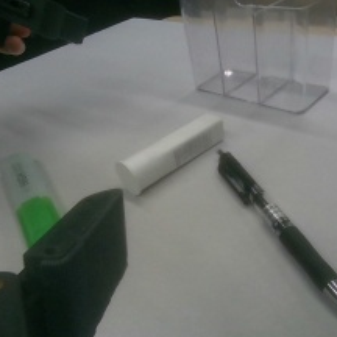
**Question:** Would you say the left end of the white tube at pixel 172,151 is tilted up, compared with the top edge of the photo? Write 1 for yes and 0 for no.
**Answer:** 0

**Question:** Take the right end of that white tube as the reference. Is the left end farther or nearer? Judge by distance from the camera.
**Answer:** nearer

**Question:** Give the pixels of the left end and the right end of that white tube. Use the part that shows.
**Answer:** 121,182 and 222,121

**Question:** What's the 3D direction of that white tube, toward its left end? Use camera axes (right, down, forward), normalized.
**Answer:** [-0.74, 0.48, -0.47]

